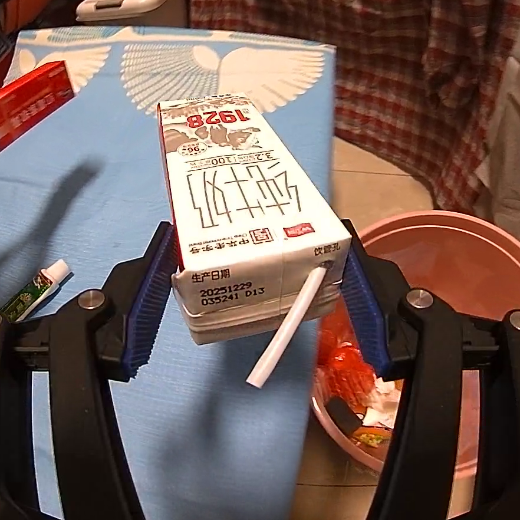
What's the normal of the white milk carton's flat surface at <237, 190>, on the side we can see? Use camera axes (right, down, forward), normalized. x=-0.03, y=-0.64, z=-0.77
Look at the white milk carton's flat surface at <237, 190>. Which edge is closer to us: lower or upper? The lower edge
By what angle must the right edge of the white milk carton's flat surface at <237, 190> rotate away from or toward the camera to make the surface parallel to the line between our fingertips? Turn it away from the camera by 2°
